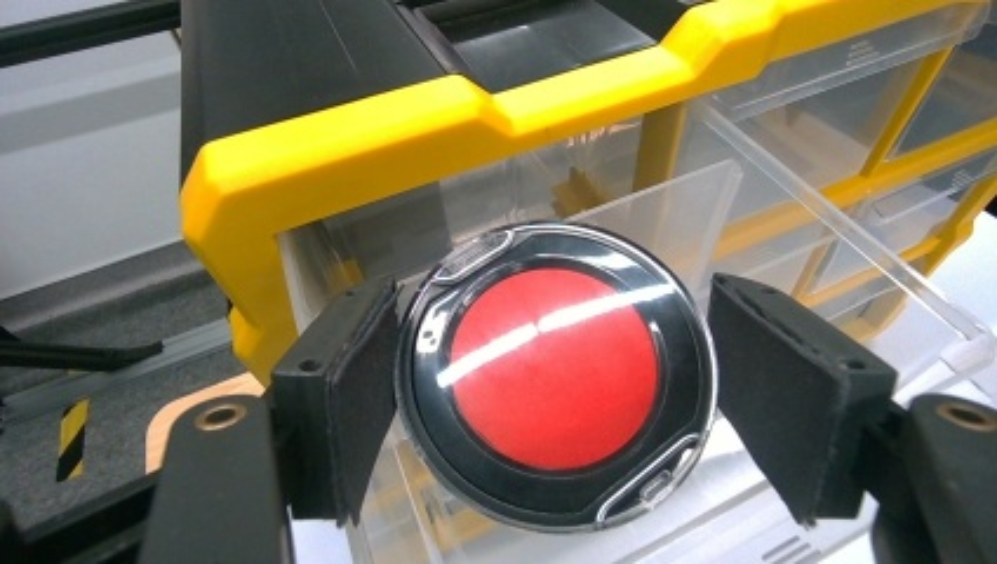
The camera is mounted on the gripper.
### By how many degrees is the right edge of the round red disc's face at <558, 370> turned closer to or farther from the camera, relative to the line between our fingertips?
0 degrees

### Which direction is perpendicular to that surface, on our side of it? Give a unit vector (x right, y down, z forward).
(0.01, -0.22, -0.98)

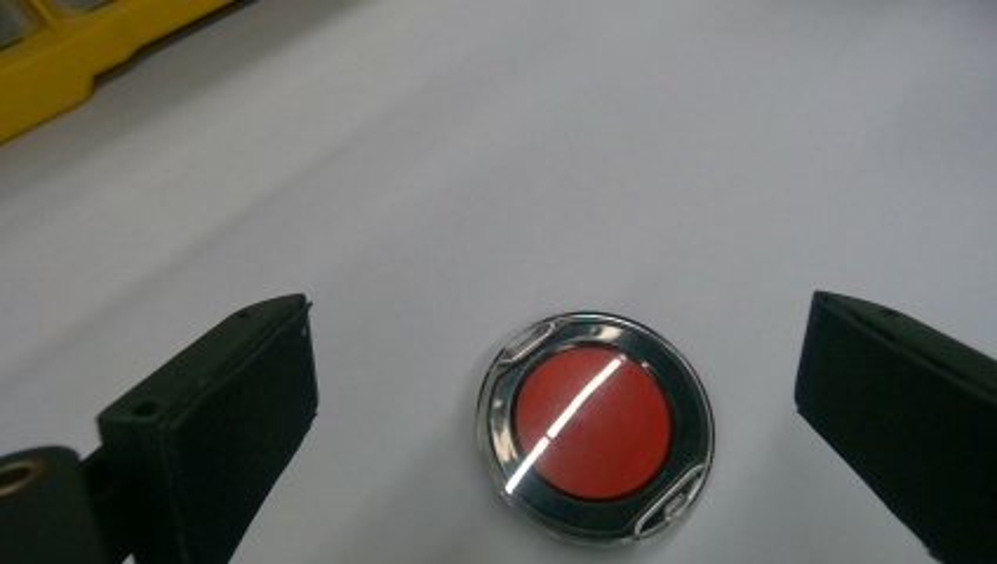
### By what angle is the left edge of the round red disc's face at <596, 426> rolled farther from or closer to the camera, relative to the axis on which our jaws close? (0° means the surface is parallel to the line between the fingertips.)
Farther by 2 degrees

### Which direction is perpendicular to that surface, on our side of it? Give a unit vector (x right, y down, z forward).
(-0.03, -0.52, -0.85)

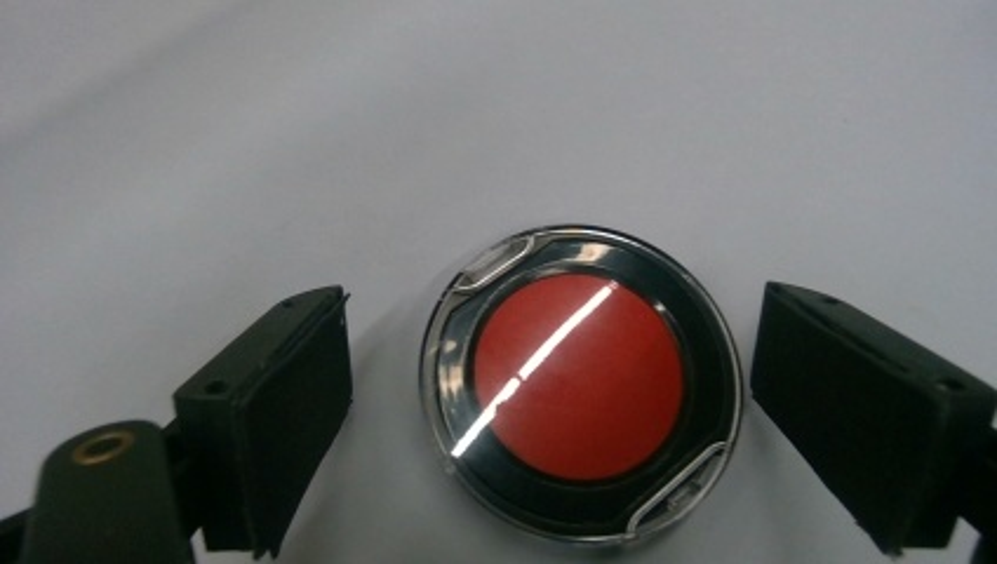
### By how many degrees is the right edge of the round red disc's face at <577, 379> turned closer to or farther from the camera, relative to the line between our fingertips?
Farther by 1 degree

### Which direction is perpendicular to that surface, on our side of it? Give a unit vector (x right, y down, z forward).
(0.02, -0.37, -0.93)

